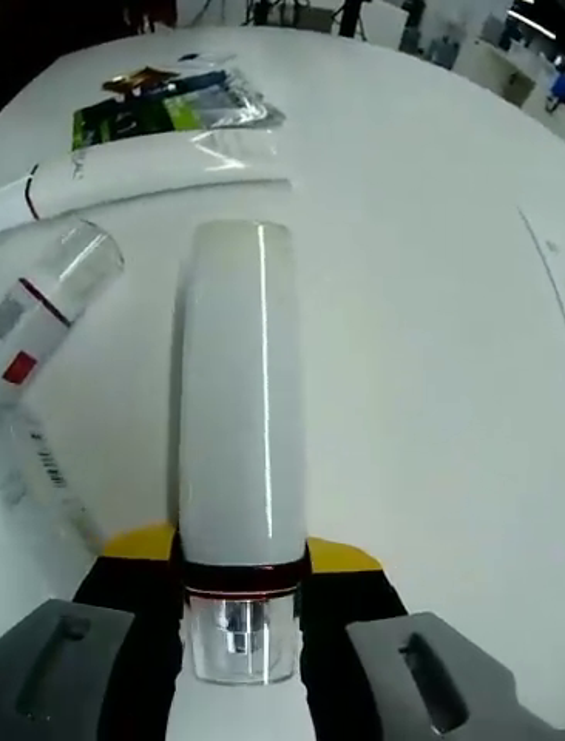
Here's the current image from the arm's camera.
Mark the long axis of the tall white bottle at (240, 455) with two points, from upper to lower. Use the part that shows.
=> (241, 221) and (238, 685)
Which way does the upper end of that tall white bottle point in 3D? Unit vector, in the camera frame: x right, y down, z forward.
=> x=-0.03, y=-0.95, z=0.30
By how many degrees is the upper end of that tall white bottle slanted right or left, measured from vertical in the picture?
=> 0 deg
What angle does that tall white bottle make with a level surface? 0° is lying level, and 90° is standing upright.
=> 1 deg
